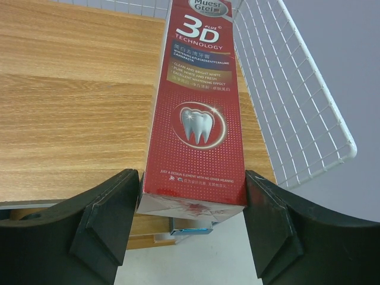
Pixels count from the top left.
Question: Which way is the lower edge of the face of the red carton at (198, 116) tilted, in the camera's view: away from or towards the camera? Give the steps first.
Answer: Normal (right, down, forward): [0.21, -0.44, -0.88]
Result: Towards the camera.

